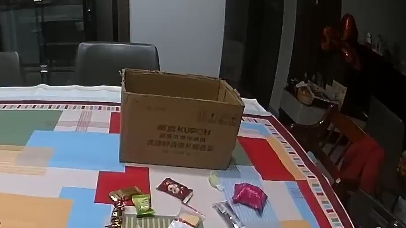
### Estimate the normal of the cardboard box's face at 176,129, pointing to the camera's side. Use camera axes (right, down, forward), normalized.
x=0.21, y=0.45, z=-0.87

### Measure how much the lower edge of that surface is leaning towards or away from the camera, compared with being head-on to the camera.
30 degrees away

